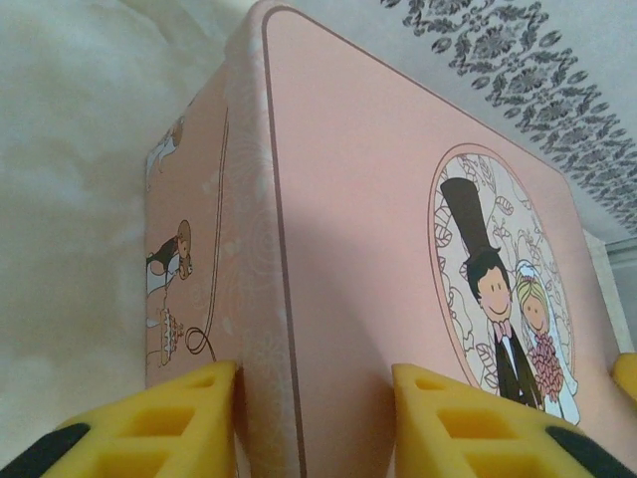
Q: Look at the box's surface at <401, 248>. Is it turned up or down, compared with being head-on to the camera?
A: up
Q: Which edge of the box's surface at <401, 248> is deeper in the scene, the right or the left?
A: right
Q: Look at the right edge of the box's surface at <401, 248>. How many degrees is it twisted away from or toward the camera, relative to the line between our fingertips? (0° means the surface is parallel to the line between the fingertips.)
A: away by 40 deg
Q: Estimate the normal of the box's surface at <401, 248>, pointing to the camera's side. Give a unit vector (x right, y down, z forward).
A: [0.65, -0.27, -0.71]
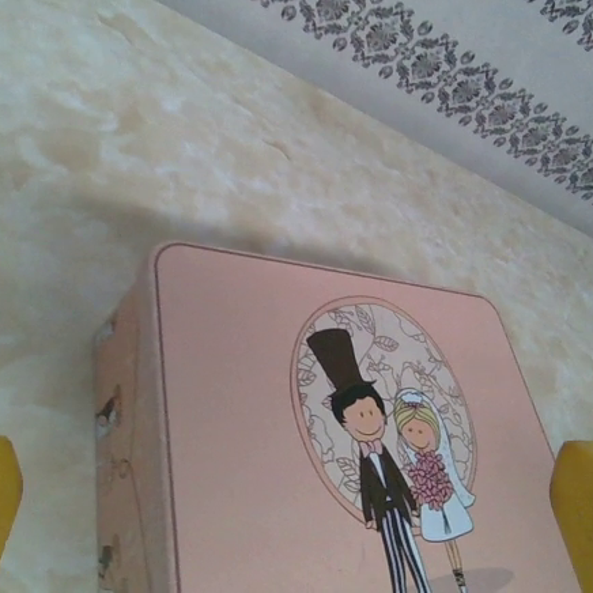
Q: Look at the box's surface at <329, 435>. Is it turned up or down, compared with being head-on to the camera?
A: up
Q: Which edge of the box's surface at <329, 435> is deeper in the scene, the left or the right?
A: right
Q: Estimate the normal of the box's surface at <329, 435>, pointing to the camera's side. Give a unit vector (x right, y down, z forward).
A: [0.56, -0.44, -0.70]
